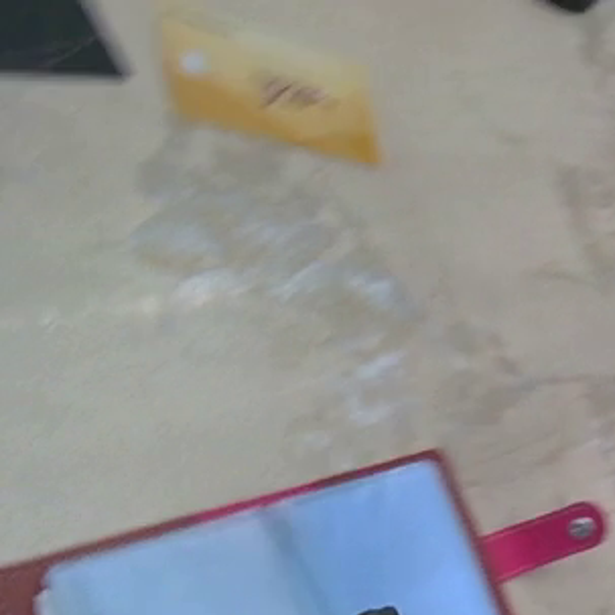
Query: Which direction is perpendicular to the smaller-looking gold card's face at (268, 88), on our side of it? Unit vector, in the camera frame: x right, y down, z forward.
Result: (0.41, -0.44, -0.80)
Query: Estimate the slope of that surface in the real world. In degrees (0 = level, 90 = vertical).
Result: 0 deg
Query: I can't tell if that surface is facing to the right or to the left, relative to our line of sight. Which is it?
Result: right
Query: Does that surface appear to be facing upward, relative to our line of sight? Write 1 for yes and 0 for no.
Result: 1
